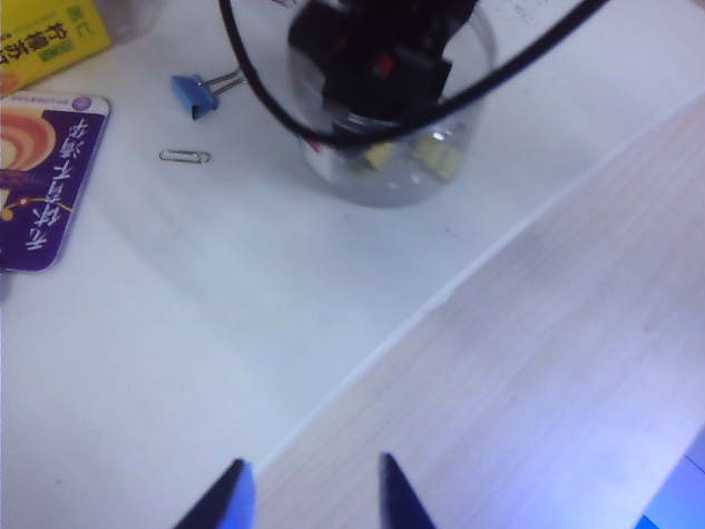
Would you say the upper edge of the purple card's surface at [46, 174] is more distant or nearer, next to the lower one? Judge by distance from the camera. more distant
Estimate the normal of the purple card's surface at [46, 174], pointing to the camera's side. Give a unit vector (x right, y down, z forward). (0.07, -0.41, -0.91)
